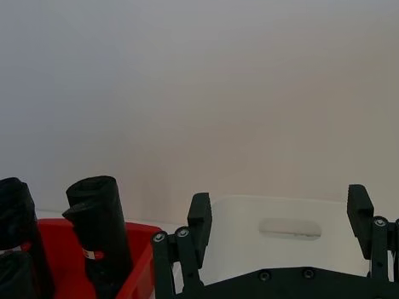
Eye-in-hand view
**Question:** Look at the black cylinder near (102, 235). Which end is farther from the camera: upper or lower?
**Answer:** lower

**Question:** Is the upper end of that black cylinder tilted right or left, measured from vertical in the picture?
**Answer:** left

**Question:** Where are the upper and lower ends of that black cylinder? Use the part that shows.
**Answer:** (92, 177) and (114, 298)

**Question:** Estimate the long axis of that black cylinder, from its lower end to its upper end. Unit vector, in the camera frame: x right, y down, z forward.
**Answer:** (-0.08, -0.90, -0.42)

